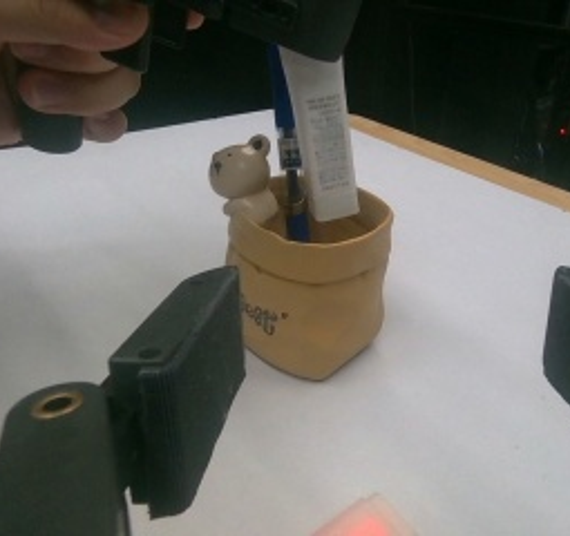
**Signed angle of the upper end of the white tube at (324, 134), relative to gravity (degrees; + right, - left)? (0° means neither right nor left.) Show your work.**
Ends: upper (310, 42); lower (336, 219)
Axis, lower to upper (right, down, forward): (-0.19, -0.85, -0.49)
Up: (0.00, -0.84, -0.55)
Result: -11

